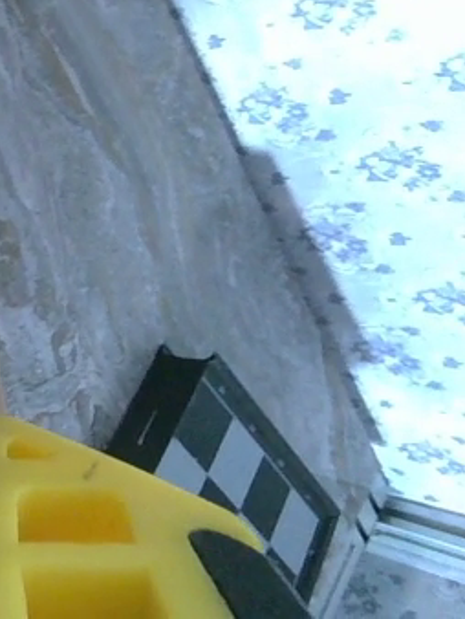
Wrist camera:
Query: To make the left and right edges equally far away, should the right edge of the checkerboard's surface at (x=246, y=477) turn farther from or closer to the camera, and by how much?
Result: Turn it closer to the camera by 56 degrees.
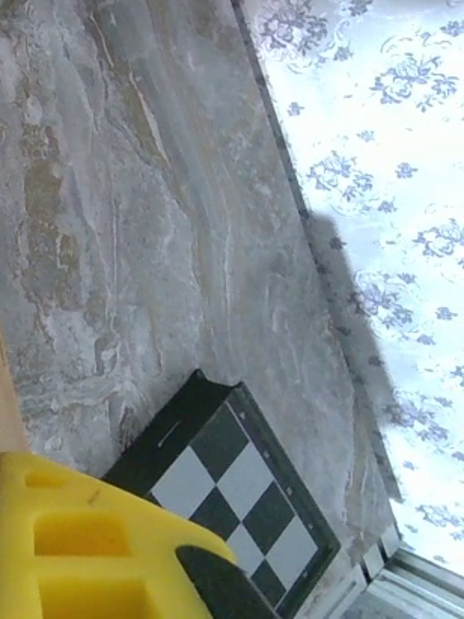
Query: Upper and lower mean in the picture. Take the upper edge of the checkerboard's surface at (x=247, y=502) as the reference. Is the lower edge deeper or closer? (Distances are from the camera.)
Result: Deeper.
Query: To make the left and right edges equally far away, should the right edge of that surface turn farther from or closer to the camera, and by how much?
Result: Turn it closer to the camera by 50 degrees.
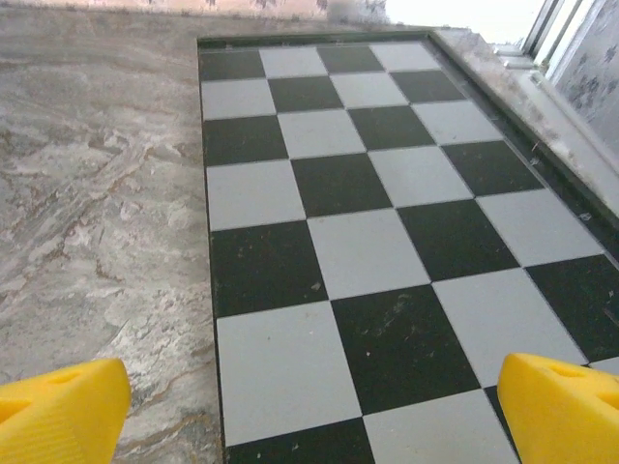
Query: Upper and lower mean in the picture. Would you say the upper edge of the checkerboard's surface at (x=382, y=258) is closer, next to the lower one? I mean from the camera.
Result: No.
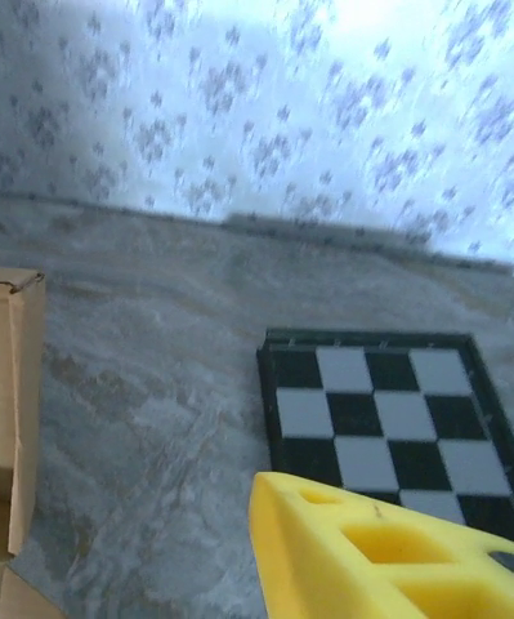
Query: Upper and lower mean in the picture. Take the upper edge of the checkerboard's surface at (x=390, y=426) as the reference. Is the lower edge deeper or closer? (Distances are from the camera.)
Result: Closer.
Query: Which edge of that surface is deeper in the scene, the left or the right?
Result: The right edge.
